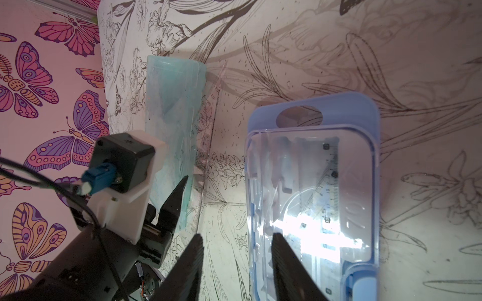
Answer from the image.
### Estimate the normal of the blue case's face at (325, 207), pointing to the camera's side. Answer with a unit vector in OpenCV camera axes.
(-0.67, 0.08, -0.74)

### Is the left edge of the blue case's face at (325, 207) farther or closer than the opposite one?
farther

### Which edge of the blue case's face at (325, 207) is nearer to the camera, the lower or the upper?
upper

